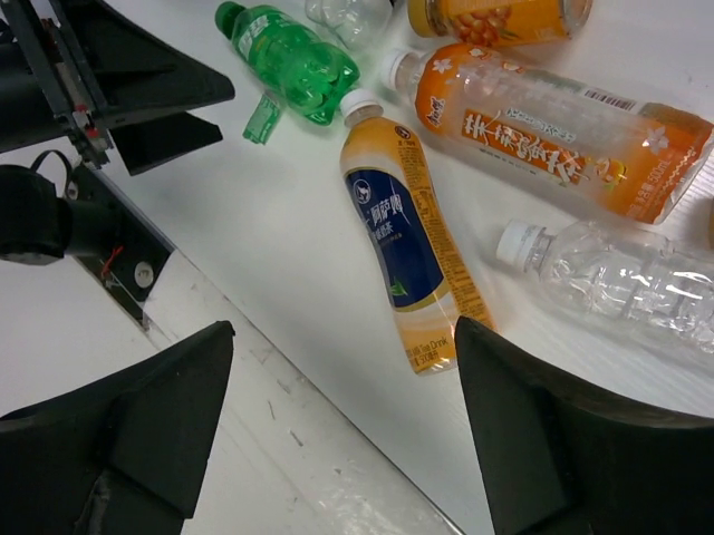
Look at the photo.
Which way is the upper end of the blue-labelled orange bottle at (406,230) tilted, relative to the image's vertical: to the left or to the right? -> To the left
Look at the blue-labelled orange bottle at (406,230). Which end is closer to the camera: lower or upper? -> The lower end
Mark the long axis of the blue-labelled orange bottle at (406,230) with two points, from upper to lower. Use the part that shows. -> (352,89) and (457,366)
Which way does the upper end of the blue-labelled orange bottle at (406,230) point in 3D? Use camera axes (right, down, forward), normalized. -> (-0.32, -0.93, 0.20)
